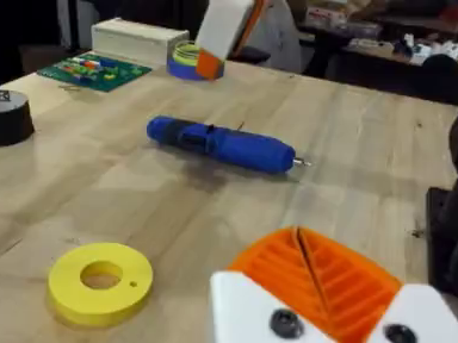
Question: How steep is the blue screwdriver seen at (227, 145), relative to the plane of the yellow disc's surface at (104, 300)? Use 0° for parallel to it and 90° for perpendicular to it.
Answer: 1 deg

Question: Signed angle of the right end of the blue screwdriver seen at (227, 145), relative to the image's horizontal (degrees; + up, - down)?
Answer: -14

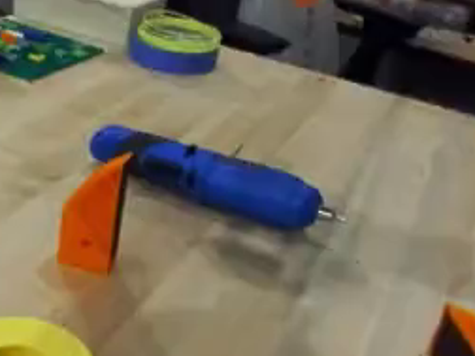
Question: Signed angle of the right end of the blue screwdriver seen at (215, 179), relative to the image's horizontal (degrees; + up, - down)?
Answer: -20

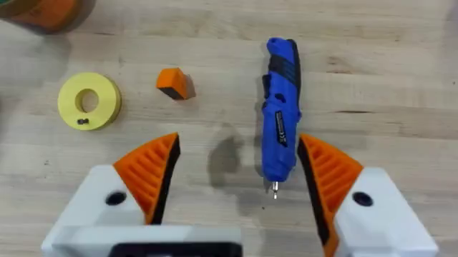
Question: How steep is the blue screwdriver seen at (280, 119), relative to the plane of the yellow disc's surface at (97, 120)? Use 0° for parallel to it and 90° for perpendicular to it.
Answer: 2 deg

